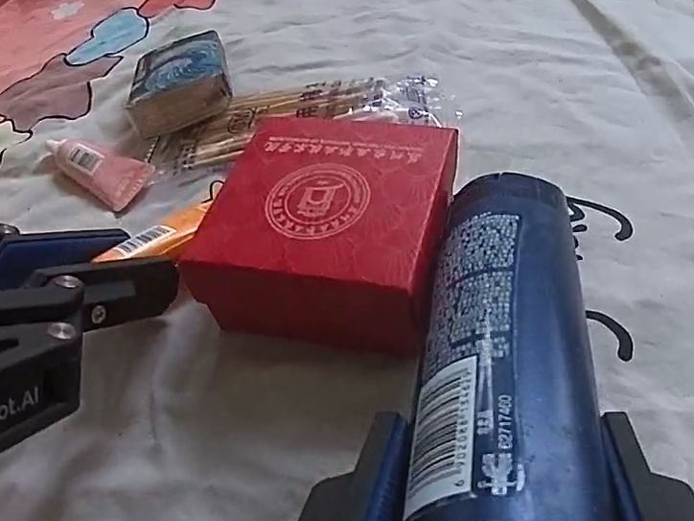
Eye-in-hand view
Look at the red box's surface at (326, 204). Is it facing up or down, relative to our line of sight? Up.
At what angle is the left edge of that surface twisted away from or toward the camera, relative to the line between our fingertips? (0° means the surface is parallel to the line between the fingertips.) Toward by 2 degrees.
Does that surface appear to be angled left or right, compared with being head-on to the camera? Left.
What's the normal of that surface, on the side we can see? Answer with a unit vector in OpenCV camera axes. x=-0.16, y=-0.63, z=-0.76
